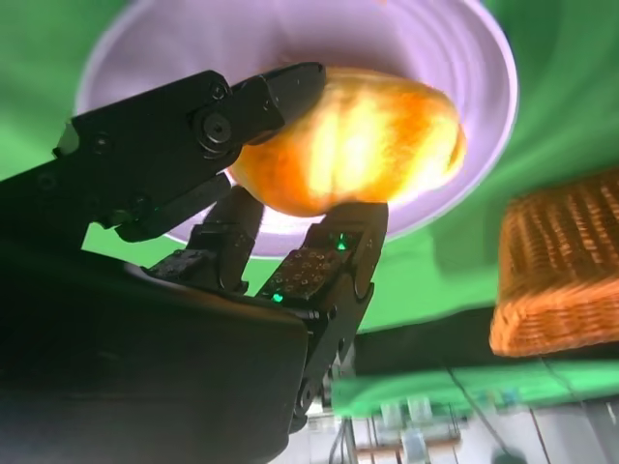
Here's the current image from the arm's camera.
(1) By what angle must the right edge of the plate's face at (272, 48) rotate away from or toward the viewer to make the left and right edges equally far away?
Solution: turn it toward the viewer by 3°
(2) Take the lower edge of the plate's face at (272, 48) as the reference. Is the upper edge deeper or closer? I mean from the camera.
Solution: closer
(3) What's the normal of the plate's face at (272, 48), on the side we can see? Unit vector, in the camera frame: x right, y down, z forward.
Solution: [0.11, 0.85, -0.52]
